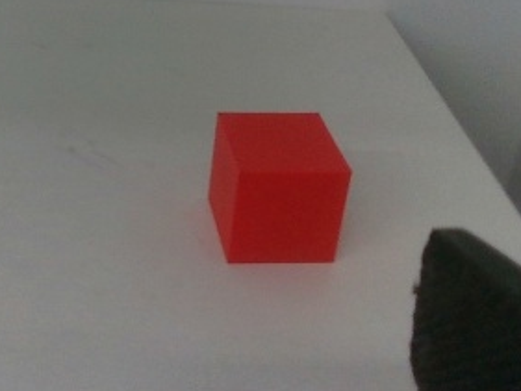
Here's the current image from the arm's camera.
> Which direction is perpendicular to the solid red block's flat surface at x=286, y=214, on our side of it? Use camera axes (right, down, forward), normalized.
[0.21, 0.60, -0.77]
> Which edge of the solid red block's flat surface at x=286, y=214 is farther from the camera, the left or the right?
right
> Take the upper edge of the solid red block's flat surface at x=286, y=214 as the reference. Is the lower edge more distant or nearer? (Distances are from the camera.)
more distant
